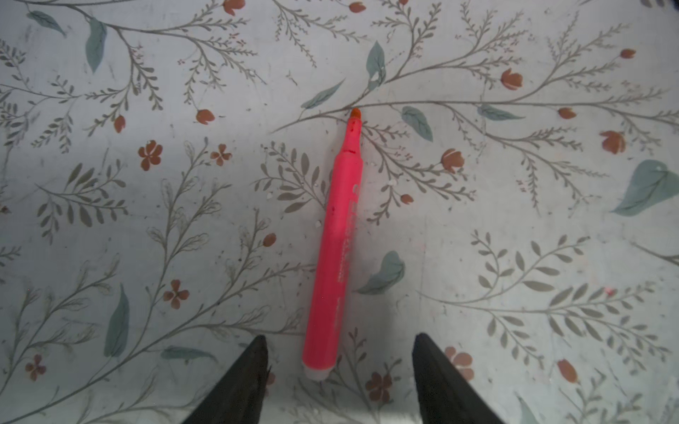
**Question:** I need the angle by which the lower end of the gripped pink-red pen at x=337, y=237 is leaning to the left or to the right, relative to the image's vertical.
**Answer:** Left by 9 degrees.

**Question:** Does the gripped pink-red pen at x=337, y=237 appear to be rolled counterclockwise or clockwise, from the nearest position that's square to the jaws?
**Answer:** CW.

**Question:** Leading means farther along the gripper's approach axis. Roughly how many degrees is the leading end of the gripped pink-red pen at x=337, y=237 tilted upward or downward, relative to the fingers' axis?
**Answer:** Up by 55 degrees.

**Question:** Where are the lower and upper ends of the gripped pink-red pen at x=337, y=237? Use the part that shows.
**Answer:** x=315, y=380 and x=357, y=108

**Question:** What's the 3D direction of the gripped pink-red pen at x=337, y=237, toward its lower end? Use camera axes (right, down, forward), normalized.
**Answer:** (-0.16, 0.98, -0.15)

